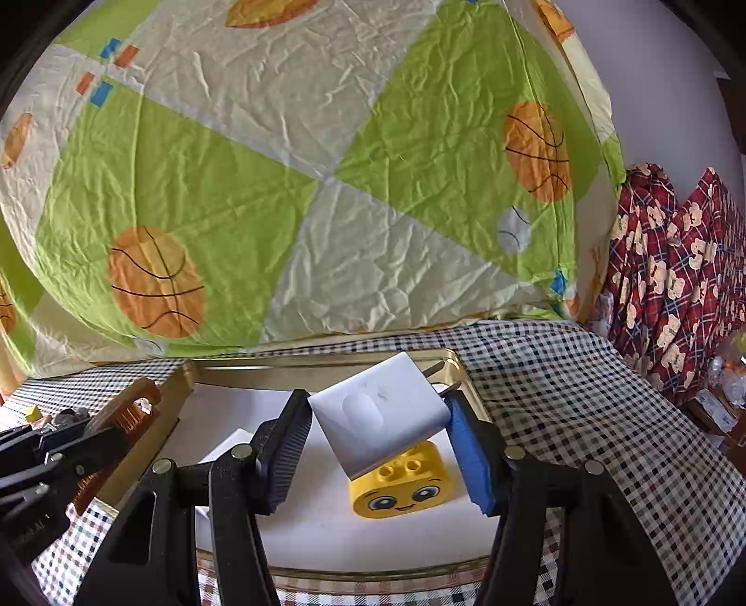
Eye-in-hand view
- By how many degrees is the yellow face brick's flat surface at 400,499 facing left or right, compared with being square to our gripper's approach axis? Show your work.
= Normal (right, down, forward): [0.15, 0.28, -0.95]
Fingers: [0.01, -0.19, 0.98]
Result: right by 9 degrees
